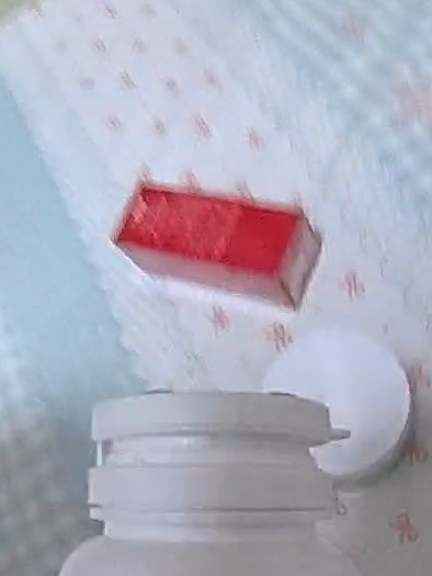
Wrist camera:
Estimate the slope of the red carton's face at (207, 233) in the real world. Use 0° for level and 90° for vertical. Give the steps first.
Normal (right, down, forward): [-0.33, -0.39, -0.86]
Up: [-0.31, -0.44, -0.84]
Result: 3 deg
